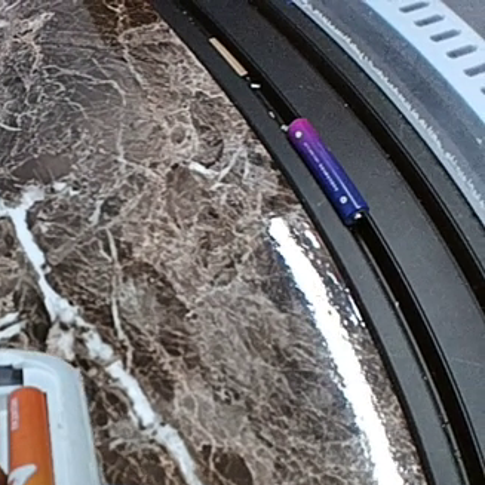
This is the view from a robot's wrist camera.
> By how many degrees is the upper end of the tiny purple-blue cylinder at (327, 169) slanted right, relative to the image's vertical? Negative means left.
-35
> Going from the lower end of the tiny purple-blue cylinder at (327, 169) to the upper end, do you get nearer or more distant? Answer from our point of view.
more distant
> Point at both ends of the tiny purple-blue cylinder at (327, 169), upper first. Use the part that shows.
(292, 122) and (359, 218)
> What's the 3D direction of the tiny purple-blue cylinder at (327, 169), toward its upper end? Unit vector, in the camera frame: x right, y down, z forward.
x=-0.42, y=-0.79, z=0.45
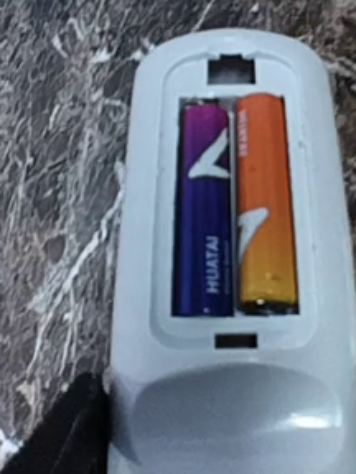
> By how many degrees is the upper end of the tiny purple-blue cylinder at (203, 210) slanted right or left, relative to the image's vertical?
2 degrees right
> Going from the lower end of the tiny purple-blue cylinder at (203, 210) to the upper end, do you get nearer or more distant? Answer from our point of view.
more distant
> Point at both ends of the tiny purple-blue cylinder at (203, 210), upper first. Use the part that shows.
(207, 104) and (200, 315)
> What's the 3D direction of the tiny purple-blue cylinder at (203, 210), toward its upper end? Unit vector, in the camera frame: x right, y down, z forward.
x=0.05, y=-0.93, z=0.36
